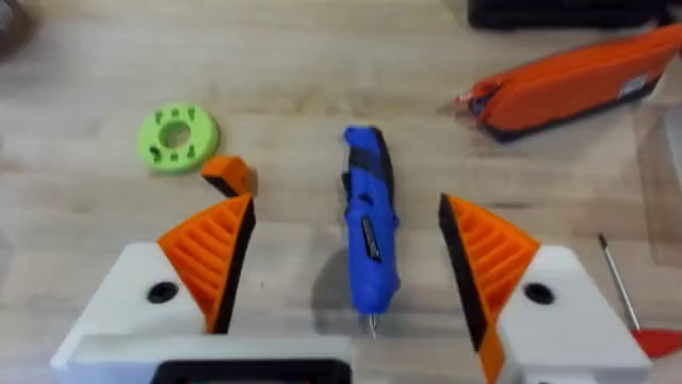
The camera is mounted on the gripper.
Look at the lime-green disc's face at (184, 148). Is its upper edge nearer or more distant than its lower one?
More distant.
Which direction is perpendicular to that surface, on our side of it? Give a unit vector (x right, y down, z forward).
(-0.06, -0.31, -0.95)
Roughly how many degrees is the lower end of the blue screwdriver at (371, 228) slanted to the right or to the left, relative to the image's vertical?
1° to the right.
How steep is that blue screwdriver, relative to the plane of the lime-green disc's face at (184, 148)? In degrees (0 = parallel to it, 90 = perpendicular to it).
1°.
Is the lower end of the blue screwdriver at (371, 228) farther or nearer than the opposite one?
Nearer.
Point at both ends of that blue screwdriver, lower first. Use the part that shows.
(373, 337) and (369, 125)
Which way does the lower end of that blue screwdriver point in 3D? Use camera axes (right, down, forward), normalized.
(-0.01, 0.95, -0.32)
